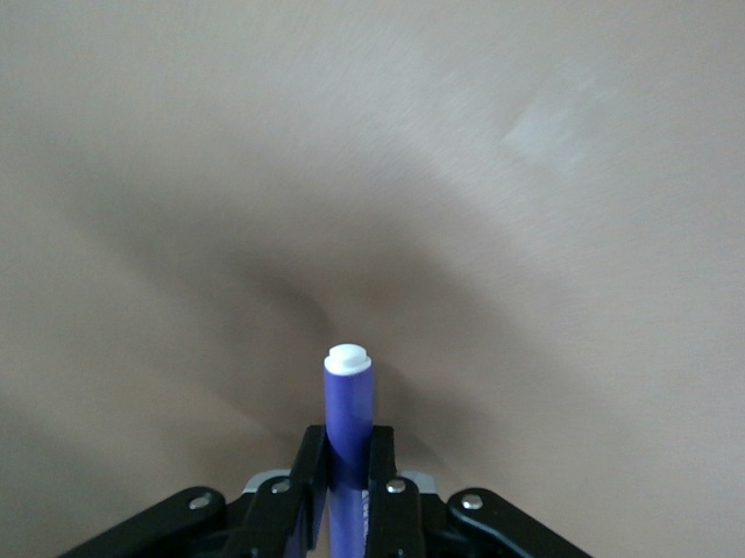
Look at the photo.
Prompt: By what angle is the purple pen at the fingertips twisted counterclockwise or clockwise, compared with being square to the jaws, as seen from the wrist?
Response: clockwise by 3 degrees

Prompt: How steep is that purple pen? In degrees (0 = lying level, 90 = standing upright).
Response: 2 degrees

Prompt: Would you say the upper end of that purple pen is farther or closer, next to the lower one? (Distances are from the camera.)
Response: closer

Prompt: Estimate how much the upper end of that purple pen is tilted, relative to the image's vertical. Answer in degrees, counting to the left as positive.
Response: -1

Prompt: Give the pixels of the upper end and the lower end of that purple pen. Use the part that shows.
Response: (x=350, y=344) and (x=348, y=557)

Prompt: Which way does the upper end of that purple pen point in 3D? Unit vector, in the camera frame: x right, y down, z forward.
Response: (0.03, -0.97, -0.24)

